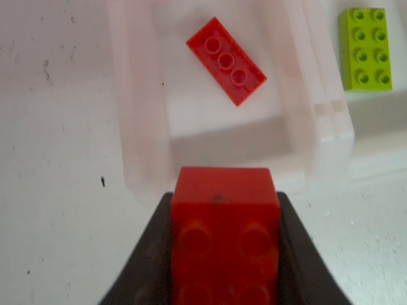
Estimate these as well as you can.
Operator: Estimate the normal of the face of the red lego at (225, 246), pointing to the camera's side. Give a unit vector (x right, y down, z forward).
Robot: (-0.04, 0.32, -0.95)
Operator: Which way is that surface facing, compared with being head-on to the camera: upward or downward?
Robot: Downward.
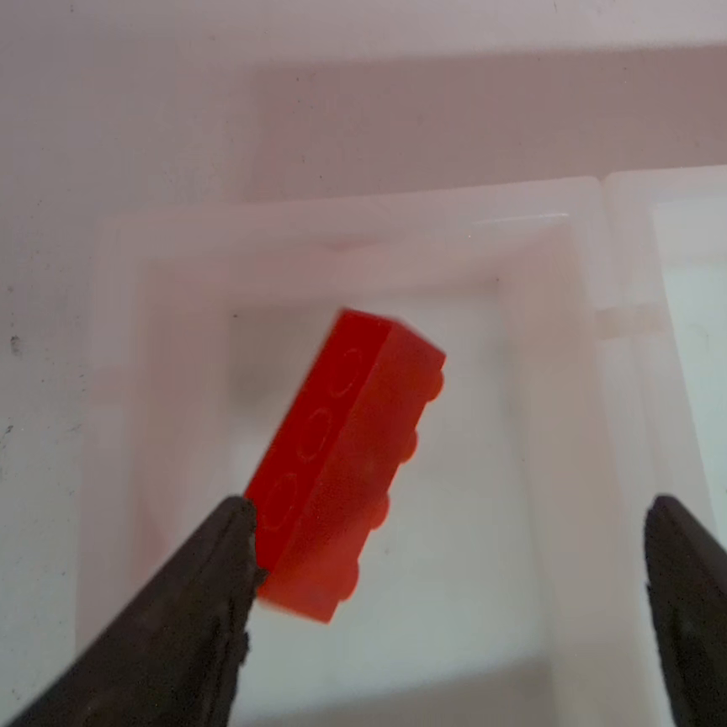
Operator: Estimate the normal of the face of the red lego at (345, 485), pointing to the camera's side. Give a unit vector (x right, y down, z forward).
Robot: (0.39, 0.10, -0.91)
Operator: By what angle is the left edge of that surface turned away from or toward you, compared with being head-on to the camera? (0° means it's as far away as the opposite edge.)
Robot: 23° toward me.
